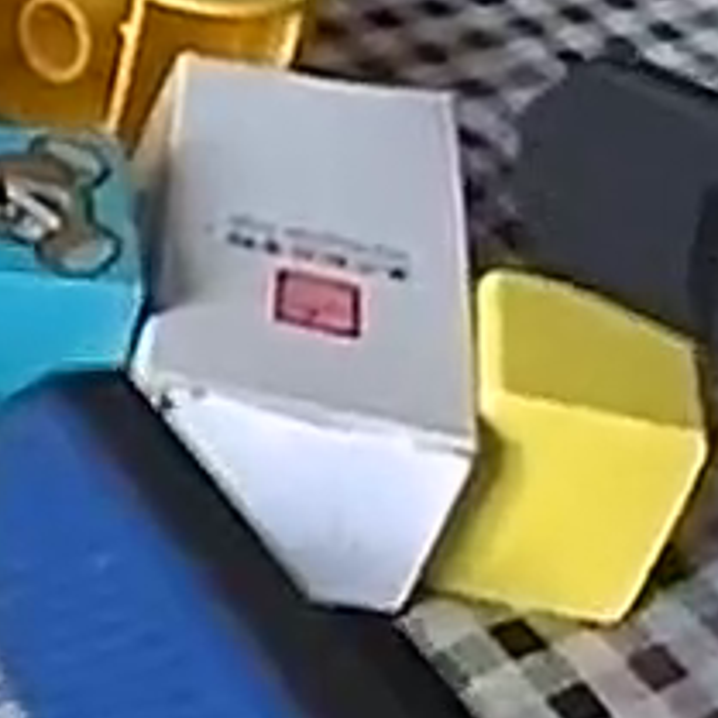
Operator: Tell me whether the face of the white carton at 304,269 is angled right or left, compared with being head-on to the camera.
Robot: Right.
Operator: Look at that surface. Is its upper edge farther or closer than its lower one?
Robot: Farther.
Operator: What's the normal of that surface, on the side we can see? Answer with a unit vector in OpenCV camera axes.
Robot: x=0.28, y=-0.77, z=-0.57
